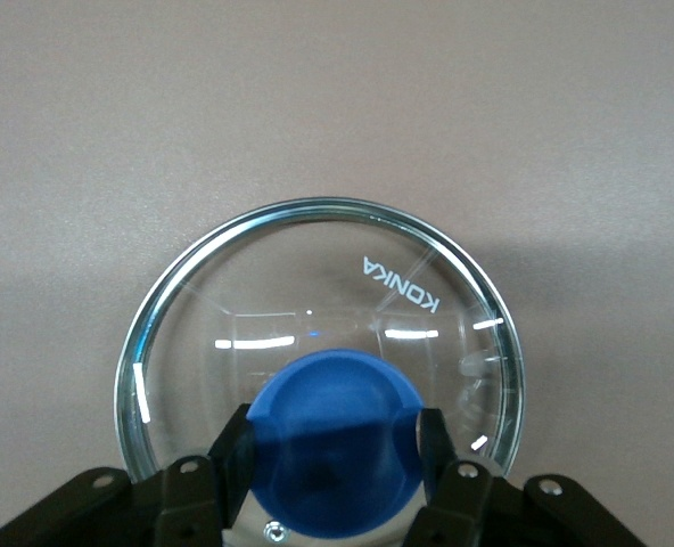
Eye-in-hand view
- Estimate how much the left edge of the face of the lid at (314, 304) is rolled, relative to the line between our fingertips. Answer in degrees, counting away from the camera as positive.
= -4
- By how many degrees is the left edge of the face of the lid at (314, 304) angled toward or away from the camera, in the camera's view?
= away from the camera by 4°
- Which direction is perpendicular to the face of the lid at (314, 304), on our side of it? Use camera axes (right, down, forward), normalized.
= (-0.01, 0.02, -1.00)
